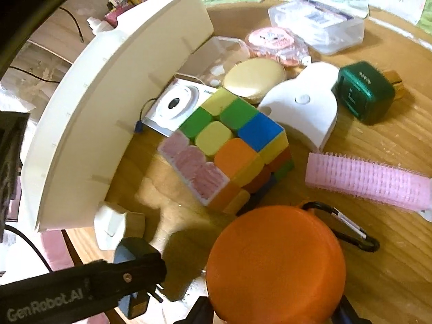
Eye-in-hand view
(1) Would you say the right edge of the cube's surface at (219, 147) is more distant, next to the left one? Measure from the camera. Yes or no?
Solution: no
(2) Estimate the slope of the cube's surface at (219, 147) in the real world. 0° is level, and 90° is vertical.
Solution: 1 degree
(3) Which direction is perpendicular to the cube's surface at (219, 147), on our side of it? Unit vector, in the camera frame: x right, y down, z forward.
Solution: x=-0.42, y=-0.33, z=-0.84
